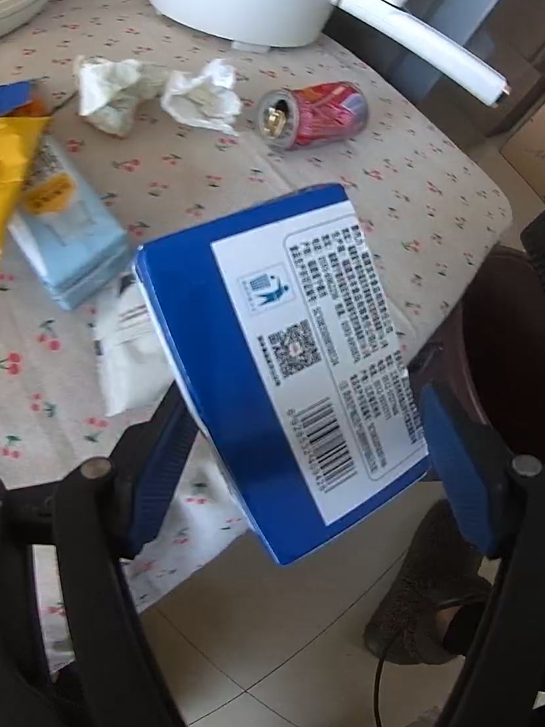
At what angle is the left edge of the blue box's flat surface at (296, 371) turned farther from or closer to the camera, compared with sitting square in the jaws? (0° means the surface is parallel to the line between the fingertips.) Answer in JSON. {"direction": "closer", "degrees": 24}
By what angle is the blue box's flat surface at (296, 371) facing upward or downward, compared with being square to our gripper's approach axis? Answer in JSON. {"direction": "up", "degrees": 14}
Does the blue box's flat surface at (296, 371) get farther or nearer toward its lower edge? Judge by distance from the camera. Farther
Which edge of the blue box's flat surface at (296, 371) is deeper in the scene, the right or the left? The right edge
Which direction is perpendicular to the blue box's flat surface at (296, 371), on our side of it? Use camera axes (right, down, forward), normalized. [0.34, 0.20, -0.92]
